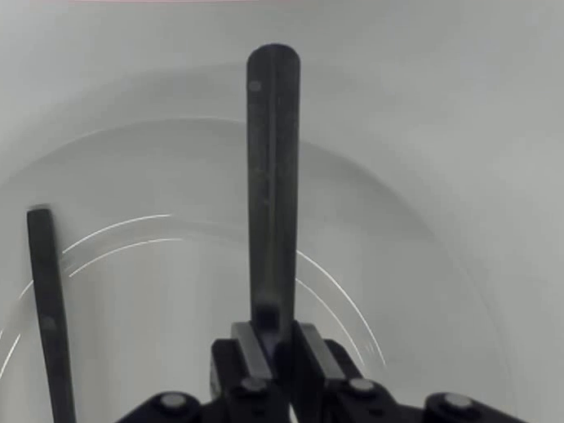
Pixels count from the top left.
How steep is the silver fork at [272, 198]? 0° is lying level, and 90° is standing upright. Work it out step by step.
Ends: lower [271, 340]; upper [273, 43]
Axis, upper to lower (right, down, forward): x=0.01, y=1.00, z=-0.04
Up: x=0.01, y=-0.11, z=-0.99
Result: 4°
